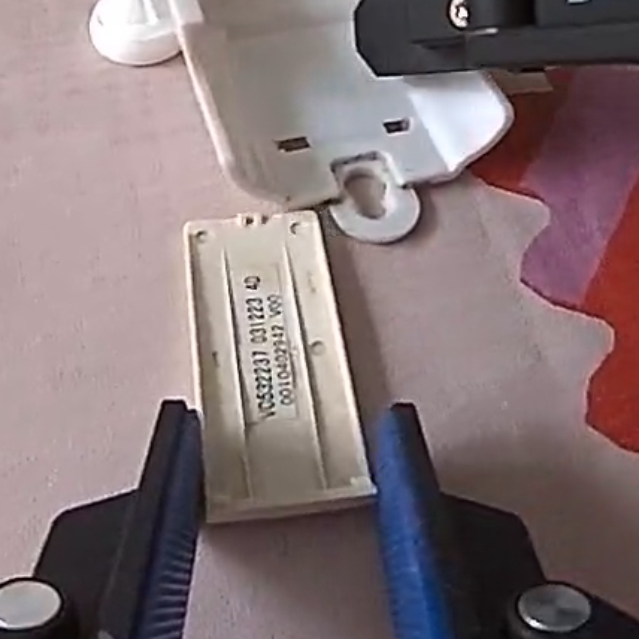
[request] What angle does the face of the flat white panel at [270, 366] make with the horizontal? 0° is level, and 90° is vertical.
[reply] 1 deg
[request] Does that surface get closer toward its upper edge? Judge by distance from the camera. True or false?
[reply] false
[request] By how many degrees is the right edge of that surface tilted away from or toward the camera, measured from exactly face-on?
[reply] 1 deg away
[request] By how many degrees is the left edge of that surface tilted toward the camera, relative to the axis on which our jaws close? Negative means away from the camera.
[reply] 1
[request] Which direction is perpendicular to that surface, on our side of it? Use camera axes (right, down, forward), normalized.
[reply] (0.06, -0.57, -0.82)
